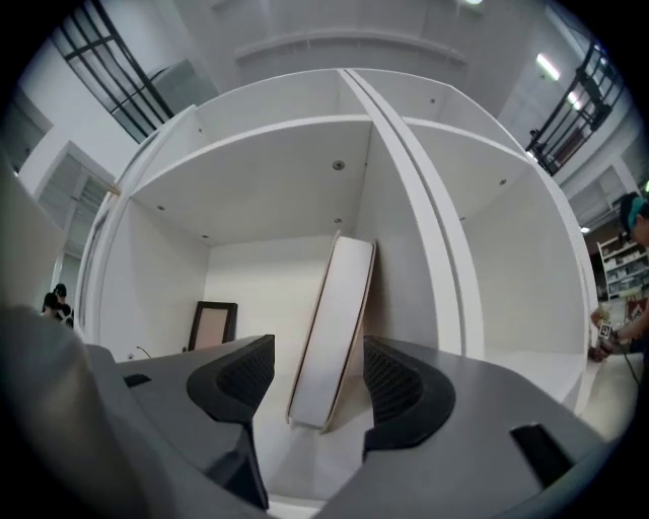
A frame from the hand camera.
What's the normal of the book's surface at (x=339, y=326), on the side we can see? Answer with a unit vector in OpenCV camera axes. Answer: x=-0.05, y=-0.30, z=-0.95
